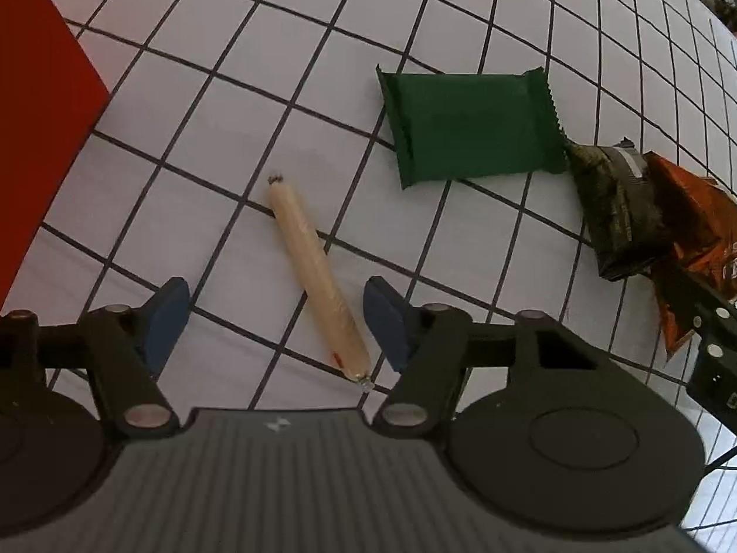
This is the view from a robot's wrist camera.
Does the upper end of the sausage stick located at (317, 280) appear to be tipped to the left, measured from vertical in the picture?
yes
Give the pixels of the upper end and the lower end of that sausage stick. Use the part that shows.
(272, 175) and (363, 384)
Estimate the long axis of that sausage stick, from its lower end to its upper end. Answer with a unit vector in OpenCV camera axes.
[-0.41, -0.91, -0.02]
